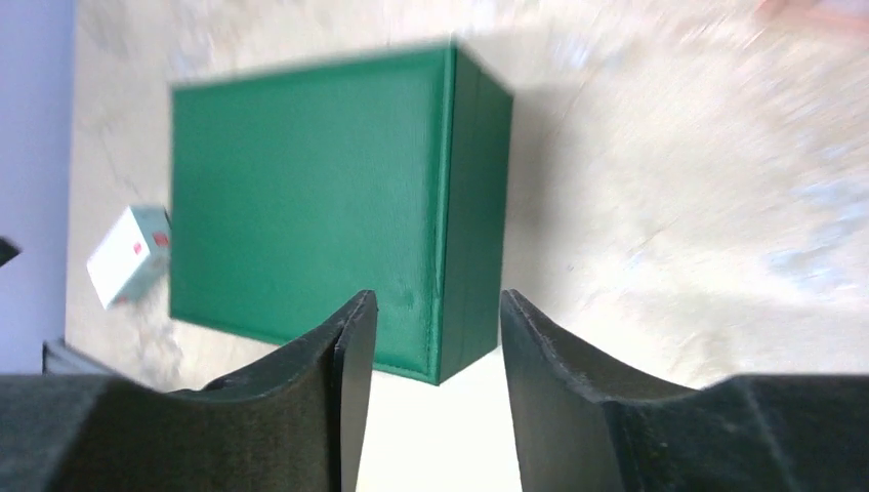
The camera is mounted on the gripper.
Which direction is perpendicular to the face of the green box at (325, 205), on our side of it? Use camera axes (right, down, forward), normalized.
[-0.47, 0.01, -0.88]

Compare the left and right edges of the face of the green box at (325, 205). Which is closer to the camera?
the right edge

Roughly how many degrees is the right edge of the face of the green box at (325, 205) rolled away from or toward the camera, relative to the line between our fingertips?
toward the camera by 27°

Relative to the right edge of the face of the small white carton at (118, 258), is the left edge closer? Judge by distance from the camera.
no

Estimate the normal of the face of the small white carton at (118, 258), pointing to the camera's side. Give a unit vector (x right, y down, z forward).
[-0.46, 0.05, -0.89]

